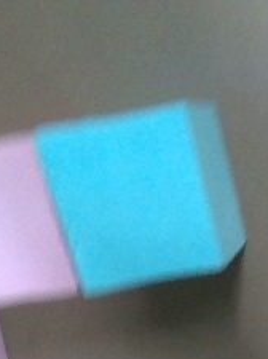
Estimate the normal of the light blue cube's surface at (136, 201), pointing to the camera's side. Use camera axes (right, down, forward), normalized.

(-0.30, 0.07, -0.95)

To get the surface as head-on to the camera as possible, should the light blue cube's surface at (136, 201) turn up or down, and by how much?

Turn it up by 6 deg.

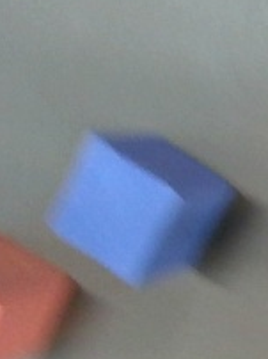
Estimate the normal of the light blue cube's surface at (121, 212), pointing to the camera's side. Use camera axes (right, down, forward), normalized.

(-0.56, 0.09, -0.83)

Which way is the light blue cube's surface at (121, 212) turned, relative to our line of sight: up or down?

Down.

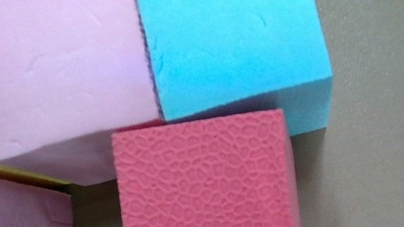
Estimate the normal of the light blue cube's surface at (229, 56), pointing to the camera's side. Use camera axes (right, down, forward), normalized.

(-0.27, -0.30, -0.91)

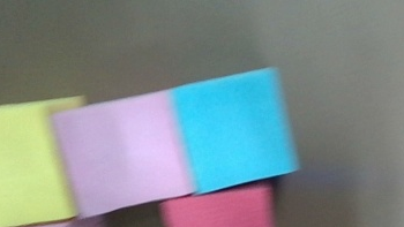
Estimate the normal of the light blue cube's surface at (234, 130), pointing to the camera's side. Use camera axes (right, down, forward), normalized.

(-0.11, 0.07, -0.99)

